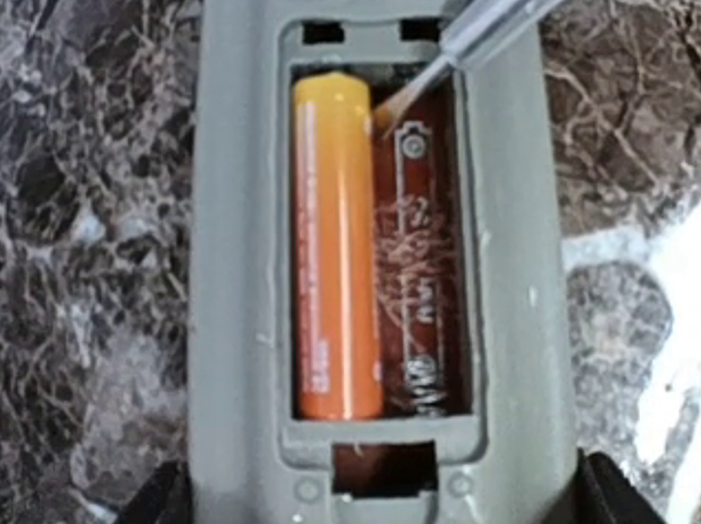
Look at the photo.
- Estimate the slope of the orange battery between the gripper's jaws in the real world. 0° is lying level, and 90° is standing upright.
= 3 degrees
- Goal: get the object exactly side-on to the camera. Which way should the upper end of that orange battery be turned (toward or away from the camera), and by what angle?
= turn it 7 degrees toward the camera
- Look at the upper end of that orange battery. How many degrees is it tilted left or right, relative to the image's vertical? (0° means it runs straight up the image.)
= 2 degrees left
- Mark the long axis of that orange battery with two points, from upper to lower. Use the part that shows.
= 327,73 and 341,420
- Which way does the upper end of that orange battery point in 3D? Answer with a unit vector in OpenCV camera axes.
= [-0.04, -1.00, 0.09]
